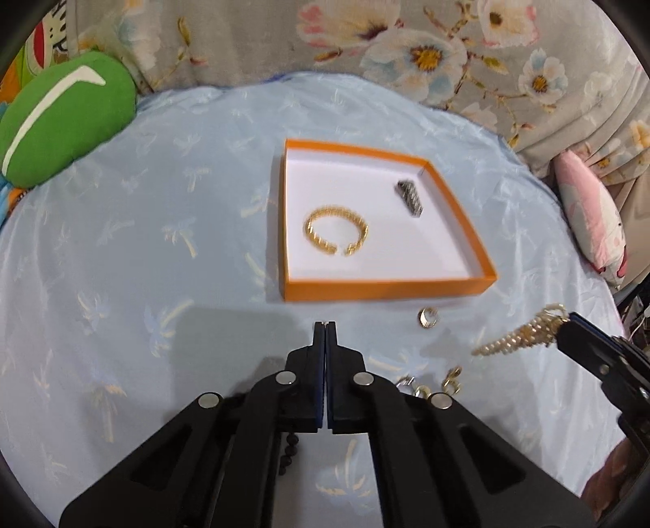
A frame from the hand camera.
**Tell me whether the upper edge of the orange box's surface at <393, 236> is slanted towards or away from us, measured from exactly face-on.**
away from us

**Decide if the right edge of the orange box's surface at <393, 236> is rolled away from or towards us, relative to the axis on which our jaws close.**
away from us

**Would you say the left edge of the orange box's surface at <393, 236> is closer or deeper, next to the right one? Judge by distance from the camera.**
closer

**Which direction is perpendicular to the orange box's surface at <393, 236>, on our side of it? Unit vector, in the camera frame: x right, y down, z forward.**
(0.18, -0.56, -0.81)

